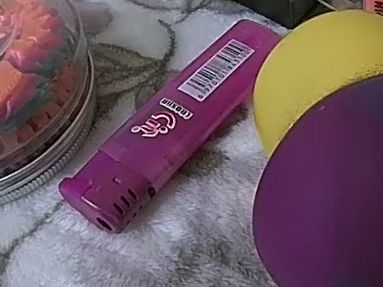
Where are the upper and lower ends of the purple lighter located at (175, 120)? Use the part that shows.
(270, 27) and (83, 217)
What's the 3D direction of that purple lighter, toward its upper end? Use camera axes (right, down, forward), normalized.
[0.60, -0.65, 0.47]
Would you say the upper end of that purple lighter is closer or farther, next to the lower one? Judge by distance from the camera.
farther
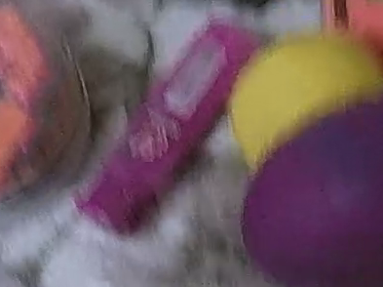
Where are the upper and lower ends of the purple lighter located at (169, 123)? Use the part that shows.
(234, 20) and (104, 227)
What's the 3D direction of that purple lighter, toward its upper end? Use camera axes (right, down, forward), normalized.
[0.47, -0.80, 0.38]
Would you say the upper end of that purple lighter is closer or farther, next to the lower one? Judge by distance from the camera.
farther
